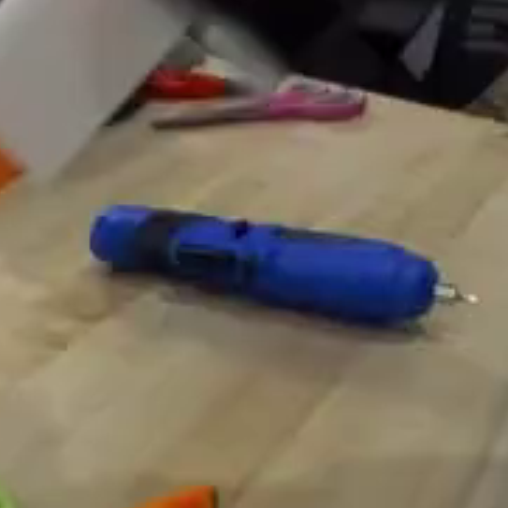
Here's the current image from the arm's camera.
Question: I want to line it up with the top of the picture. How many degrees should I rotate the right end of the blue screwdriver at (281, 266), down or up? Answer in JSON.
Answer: {"turn": "up", "degrees": 11}

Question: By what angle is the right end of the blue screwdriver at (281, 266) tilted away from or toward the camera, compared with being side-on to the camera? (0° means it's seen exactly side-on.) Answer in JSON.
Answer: {"direction": "toward", "degrees": 13}

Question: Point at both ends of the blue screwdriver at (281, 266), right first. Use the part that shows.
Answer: (472, 304) and (91, 228)

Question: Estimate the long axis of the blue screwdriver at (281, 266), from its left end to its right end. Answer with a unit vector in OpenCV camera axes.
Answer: x=0.95, y=0.19, z=-0.24

